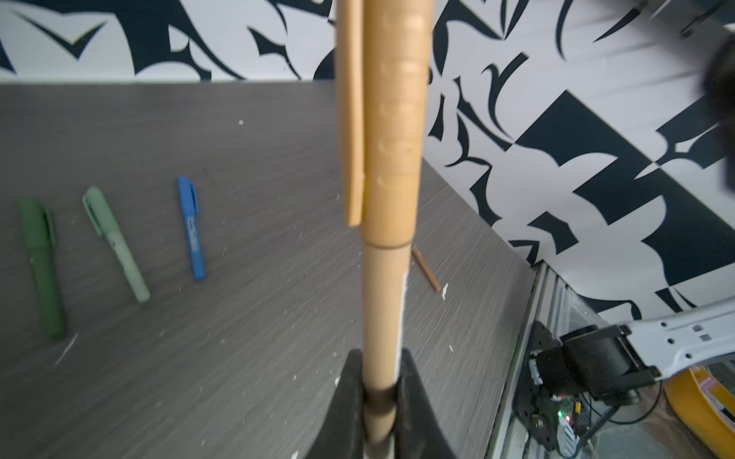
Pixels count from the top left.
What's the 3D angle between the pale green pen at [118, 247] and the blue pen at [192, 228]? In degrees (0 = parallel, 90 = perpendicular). 18 degrees
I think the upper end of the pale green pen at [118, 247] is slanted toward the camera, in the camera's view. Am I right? no
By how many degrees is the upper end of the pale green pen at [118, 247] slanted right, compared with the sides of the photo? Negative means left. -28
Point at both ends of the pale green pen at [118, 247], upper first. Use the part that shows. [87, 187] and [147, 301]
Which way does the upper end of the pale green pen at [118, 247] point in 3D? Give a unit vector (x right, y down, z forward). (-0.63, -0.75, 0.19)
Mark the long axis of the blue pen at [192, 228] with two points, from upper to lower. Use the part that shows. [185, 176] and [199, 280]
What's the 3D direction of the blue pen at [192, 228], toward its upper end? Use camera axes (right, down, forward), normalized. (-0.40, -0.83, 0.39)
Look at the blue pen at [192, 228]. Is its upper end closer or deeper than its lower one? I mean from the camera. deeper
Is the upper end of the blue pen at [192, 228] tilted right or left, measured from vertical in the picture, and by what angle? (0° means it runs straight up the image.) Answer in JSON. {"direction": "left", "degrees": 8}
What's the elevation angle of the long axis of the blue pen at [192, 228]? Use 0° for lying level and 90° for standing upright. 1 degree
